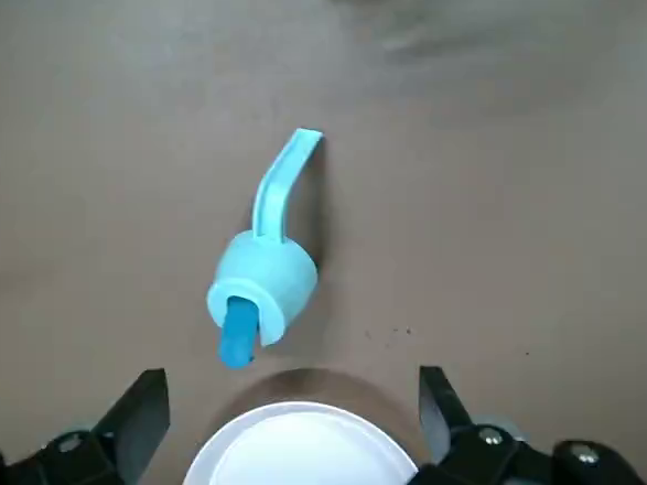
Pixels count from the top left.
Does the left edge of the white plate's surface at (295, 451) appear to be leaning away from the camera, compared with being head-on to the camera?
yes
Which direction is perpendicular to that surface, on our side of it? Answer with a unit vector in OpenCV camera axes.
x=-0.16, y=-0.02, z=-0.99
